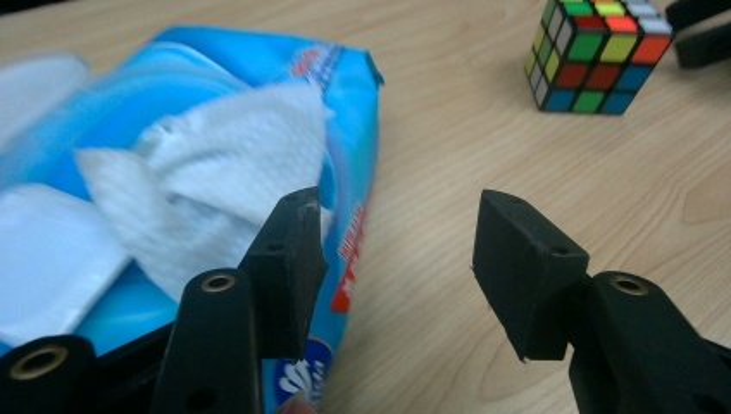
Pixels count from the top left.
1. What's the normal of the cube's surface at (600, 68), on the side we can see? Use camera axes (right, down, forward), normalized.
[-0.09, 0.78, -0.62]
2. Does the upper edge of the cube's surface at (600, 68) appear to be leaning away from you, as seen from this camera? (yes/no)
No
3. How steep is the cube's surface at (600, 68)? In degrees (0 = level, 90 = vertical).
90°
